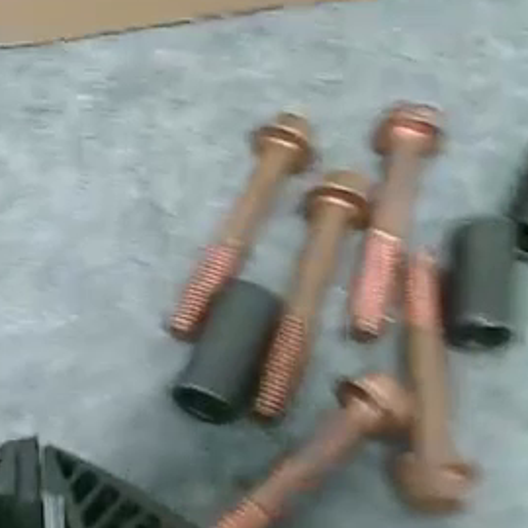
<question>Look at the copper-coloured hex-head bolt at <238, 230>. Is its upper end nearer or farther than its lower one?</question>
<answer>farther</answer>
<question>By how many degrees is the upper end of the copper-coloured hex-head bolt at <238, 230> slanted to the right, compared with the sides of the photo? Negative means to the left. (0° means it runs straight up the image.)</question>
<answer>31</answer>
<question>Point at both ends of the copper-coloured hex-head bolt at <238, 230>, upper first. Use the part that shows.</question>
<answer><303, 119> and <176, 335></answer>
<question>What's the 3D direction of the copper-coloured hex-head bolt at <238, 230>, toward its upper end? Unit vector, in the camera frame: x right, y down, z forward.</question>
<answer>[0.41, -0.75, 0.51]</answer>
